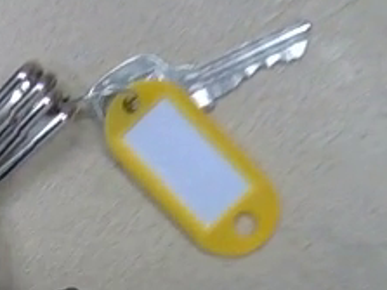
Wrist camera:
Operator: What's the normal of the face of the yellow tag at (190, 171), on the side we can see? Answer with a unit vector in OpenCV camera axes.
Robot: (0.15, -0.04, -0.99)
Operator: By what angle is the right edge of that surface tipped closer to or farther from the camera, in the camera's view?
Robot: farther from the camera by 8°
